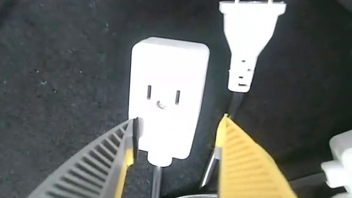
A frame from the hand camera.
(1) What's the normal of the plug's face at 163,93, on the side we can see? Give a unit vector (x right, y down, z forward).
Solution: (-0.10, 0.35, -0.93)
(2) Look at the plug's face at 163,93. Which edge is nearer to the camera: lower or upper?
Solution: the upper edge
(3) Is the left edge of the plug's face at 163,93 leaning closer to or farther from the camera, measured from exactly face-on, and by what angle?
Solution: farther from the camera by 9 degrees
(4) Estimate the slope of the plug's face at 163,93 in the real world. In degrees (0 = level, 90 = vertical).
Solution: 7 degrees
